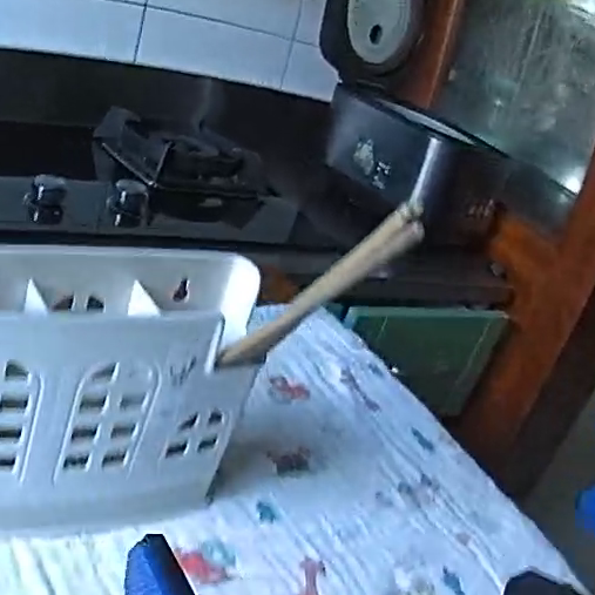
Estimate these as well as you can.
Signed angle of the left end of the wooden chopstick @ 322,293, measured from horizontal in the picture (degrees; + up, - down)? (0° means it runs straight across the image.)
-38

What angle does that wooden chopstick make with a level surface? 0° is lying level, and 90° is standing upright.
60 deg

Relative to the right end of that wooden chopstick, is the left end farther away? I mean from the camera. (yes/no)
Yes

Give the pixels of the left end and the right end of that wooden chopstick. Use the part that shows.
220,370 and 422,213

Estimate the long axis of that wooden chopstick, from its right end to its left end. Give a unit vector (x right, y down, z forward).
[-0.68, 0.51, 0.53]

